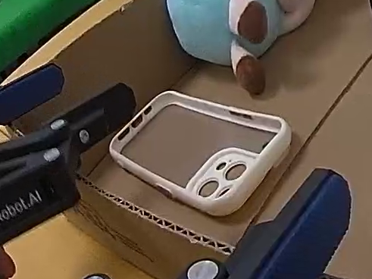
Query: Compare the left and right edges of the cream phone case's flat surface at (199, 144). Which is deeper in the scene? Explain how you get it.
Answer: Normal (right, down, forward): x=-0.44, y=-0.74, z=-0.51
Result: Left.
